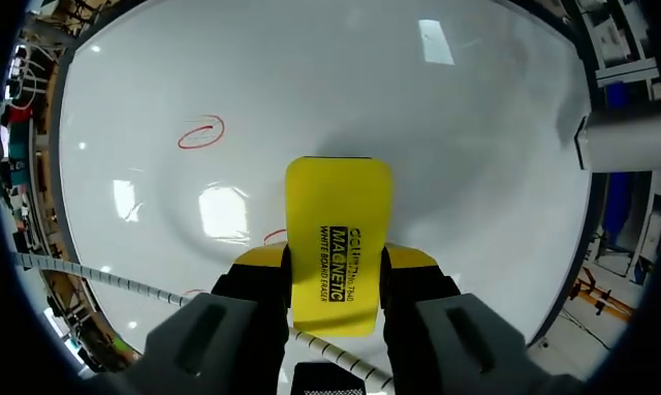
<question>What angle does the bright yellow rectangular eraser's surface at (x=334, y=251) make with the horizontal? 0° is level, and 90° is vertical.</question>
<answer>4 degrees</answer>
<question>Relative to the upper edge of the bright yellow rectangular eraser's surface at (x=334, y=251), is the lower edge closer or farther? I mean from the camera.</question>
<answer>Farther</answer>
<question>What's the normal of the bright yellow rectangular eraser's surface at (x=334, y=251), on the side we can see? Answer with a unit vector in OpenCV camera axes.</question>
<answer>x=-0.02, y=0.16, z=-0.99</answer>
